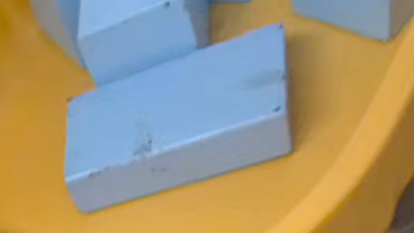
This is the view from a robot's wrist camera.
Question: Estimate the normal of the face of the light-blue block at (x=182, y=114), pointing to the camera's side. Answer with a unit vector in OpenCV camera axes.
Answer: x=-0.28, y=-0.67, z=-0.69

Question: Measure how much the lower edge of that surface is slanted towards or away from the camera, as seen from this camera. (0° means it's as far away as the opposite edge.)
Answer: Towards by 45°

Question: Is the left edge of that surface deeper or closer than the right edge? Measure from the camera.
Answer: Deeper

